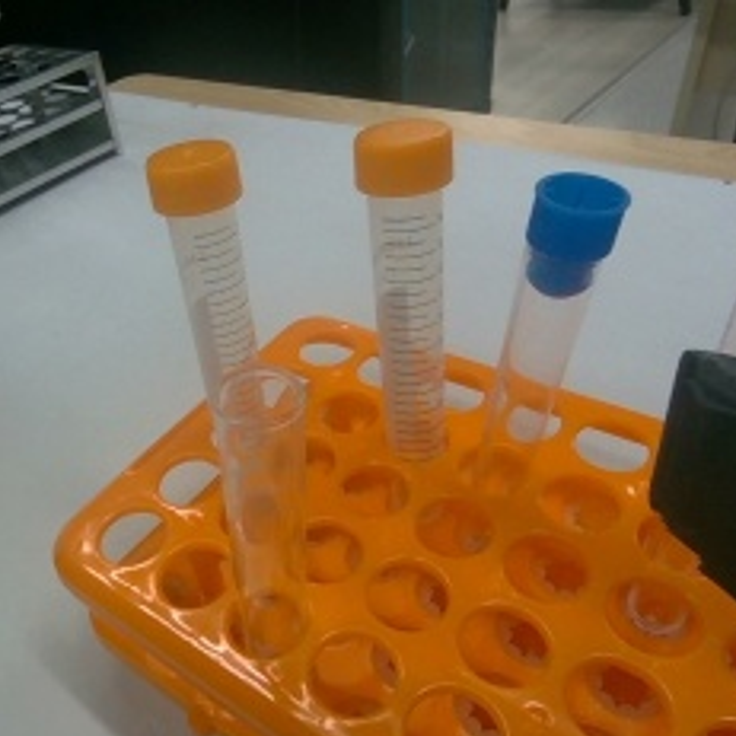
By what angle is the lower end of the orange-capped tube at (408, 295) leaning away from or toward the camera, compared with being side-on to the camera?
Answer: 30 degrees away from the camera
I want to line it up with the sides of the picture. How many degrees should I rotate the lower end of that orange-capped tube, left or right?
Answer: turn it 2 degrees left
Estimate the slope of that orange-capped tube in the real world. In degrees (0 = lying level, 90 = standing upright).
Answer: 85 degrees
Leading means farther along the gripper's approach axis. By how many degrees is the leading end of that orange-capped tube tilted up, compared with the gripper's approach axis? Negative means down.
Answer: -73
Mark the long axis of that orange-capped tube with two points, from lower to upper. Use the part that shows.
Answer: (413, 460) and (403, 121)
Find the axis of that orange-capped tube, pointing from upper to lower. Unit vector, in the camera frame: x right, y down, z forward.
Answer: (0.06, 0.82, 0.56)
